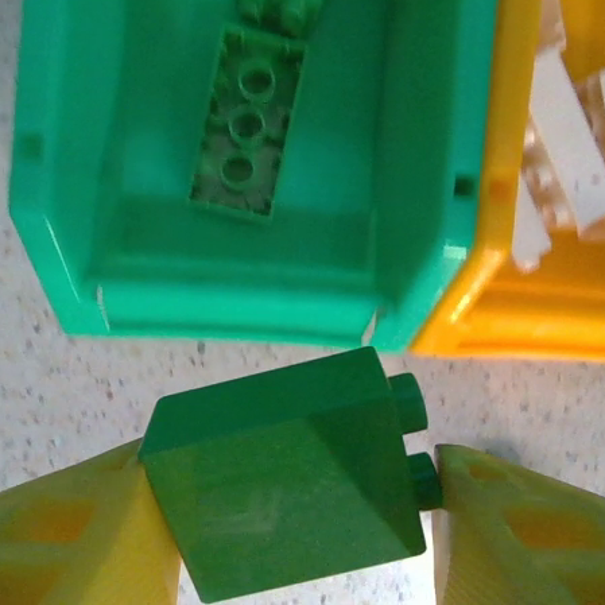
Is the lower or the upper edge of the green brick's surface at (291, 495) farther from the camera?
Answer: Lower.
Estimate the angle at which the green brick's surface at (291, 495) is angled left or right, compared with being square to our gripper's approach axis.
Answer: Right by 4°.
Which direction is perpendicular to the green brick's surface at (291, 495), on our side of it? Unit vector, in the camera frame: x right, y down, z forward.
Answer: (0.05, 0.36, -0.93)
